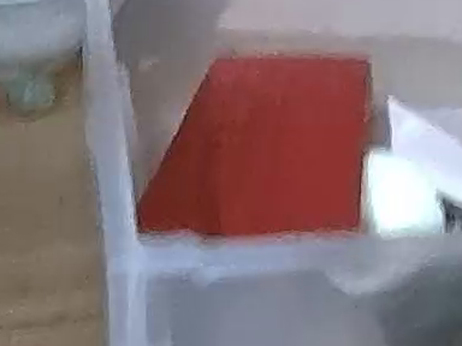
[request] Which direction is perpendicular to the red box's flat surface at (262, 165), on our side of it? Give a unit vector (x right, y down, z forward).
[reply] (-0.02, -0.87, -0.49)
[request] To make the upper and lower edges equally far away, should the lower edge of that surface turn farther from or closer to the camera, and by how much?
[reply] Turn it farther from the camera by 61°
